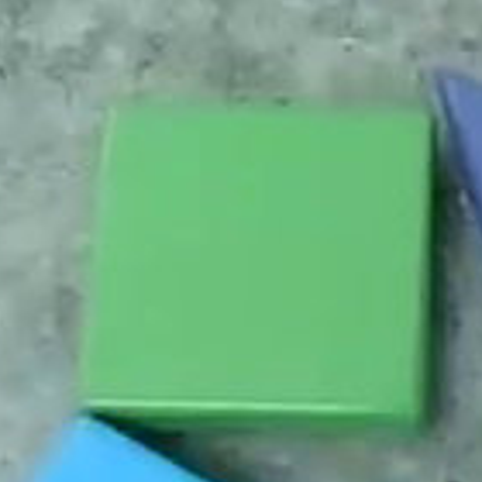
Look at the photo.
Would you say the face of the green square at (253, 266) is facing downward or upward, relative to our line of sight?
up
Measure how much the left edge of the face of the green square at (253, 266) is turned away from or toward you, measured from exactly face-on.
9° away
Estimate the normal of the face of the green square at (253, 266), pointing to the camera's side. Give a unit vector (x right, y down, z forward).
x=-0.15, y=-0.41, z=-0.90
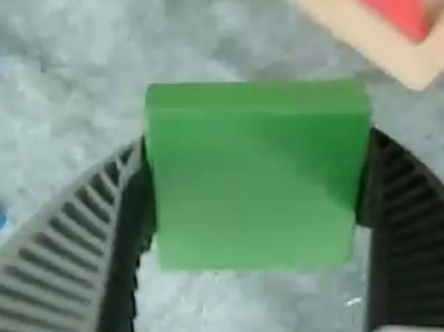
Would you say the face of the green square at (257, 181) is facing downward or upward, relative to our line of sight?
down
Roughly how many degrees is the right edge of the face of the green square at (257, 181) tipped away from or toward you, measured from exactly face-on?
3° away
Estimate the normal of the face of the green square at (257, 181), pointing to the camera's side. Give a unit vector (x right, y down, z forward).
x=-0.01, y=0.66, z=-0.76
